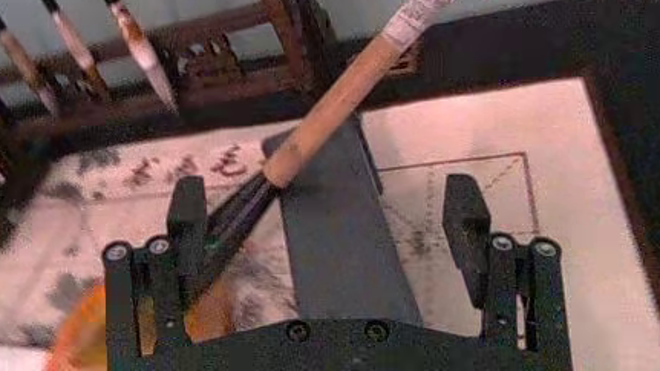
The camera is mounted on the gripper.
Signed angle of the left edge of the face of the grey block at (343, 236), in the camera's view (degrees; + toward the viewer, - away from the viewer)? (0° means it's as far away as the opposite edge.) -19
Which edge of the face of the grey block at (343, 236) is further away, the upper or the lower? upper
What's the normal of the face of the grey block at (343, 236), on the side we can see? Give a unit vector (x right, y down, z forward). [-0.28, -0.66, -0.70]
